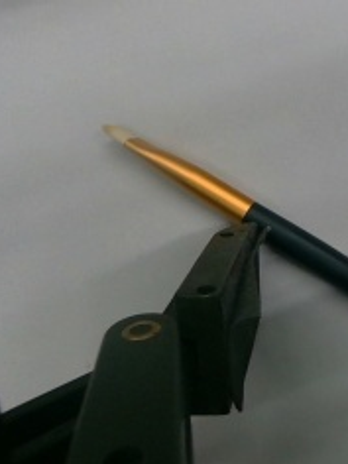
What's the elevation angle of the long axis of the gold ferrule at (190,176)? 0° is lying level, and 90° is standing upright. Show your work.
Ends: right (247,211); left (127,138)
Axis, left to right (right, down, forward): x=0.80, y=0.52, z=-0.30
Up: x=-0.26, y=-0.17, z=-0.95
Result: 1 deg
